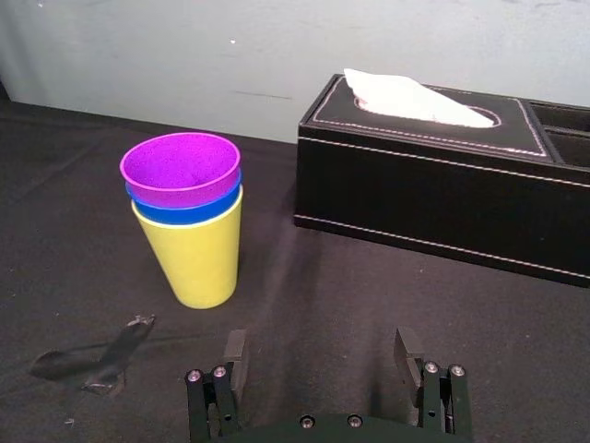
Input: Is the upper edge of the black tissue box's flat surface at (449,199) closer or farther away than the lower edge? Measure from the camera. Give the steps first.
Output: Normal (right, down, forward): x=-0.30, y=0.61, z=-0.73
Result: Closer.
